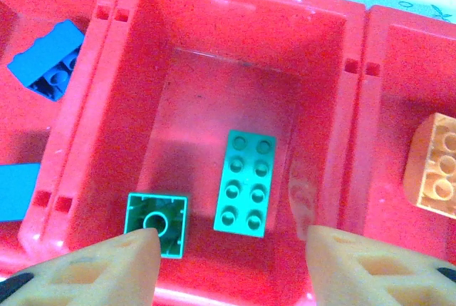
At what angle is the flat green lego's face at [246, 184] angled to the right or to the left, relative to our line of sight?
to the right by 8°

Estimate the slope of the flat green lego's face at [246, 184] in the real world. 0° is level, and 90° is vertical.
2°

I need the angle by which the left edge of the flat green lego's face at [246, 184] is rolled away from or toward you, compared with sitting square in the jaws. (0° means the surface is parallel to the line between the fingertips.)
toward me by 5°

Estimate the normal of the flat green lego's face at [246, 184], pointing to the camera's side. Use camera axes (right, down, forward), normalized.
(0.07, -0.11, -0.99)

